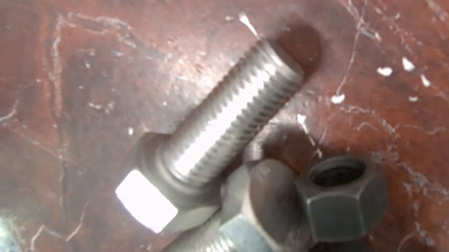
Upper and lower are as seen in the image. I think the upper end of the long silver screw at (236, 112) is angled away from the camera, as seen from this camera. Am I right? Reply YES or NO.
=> NO
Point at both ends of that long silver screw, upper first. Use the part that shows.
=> (289, 55) and (174, 177)
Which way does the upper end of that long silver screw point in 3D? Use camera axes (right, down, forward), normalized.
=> (0.62, -0.65, -0.45)
